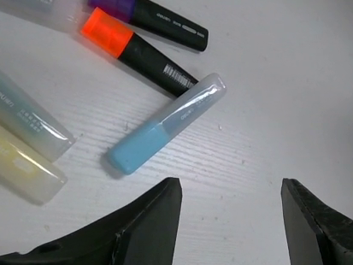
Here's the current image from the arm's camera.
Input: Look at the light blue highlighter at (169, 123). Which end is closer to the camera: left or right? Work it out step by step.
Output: Ends: left (114, 167); right (222, 80)
Axis, right to left (right, down, forward): x=-0.71, y=0.60, z=-0.36
Result: left
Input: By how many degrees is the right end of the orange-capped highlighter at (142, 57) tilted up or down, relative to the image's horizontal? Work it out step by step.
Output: Ends: right (190, 91); left (87, 19)
Result: 35 deg down
